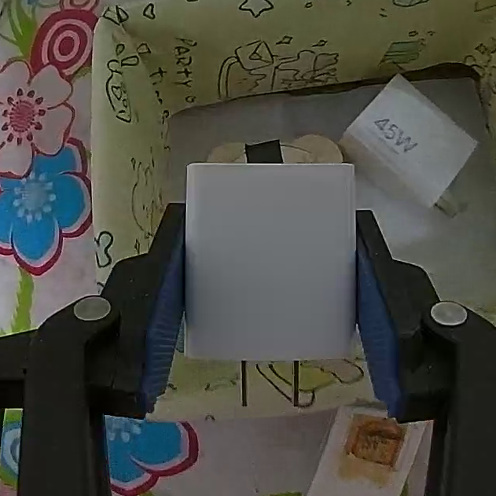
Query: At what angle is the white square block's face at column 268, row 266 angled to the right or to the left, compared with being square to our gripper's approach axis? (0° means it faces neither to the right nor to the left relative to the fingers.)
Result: 1° to the right
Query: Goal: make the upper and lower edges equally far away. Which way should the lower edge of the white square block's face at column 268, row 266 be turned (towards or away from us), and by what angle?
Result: turn it 4° towards us
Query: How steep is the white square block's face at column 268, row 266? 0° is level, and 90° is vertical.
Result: 8°
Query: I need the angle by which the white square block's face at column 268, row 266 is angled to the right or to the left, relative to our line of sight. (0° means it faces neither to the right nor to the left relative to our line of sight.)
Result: 2° to the right
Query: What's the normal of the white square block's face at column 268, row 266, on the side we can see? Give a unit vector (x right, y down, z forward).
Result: x=0.00, y=0.03, z=-1.00
